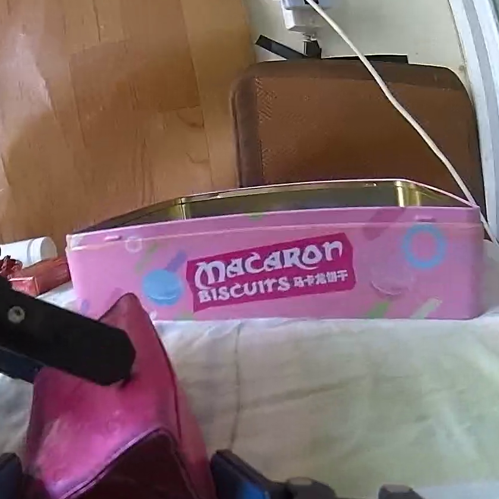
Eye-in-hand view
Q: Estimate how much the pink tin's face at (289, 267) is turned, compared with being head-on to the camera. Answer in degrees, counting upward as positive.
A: -15
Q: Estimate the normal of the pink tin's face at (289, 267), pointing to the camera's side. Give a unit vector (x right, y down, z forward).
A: (-0.15, 0.22, -0.96)
